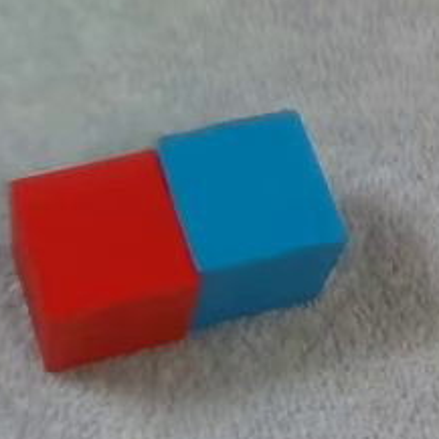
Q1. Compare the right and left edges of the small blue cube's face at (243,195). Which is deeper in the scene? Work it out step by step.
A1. Normal (right, down, forward): x=0.13, y=-0.48, z=-0.87
Result: Right.

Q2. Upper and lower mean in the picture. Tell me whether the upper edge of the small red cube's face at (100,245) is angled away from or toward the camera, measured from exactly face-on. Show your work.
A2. Normal (right, down, forward): x=0.10, y=-0.47, z=-0.88
Result: Away.

